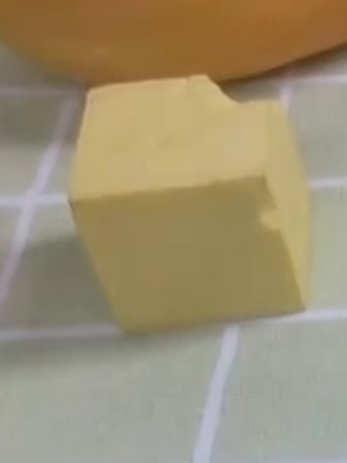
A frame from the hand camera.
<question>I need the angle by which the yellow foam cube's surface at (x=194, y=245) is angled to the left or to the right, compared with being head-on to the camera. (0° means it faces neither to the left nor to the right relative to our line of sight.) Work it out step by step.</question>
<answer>Normal (right, down, forward): x=-0.07, y=0.63, z=-0.77
Result: 4 degrees to the left</answer>
